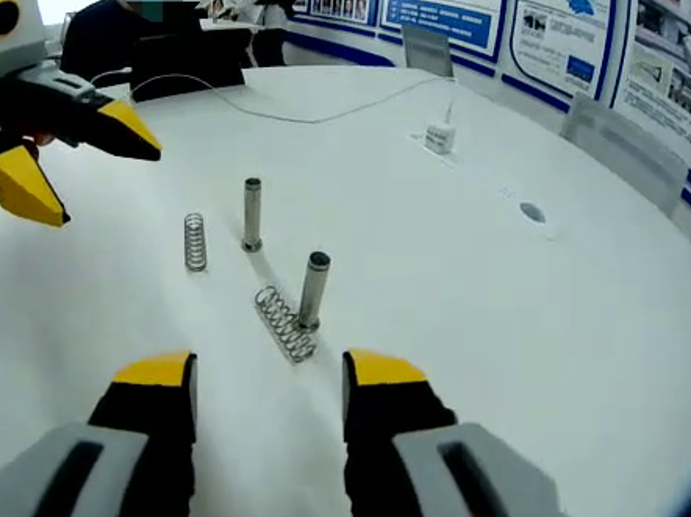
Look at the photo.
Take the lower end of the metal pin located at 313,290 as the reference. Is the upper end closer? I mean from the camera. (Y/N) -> Y
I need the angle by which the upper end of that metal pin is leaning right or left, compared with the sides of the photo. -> 11 degrees right.
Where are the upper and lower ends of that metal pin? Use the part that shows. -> 320,251 and 305,329
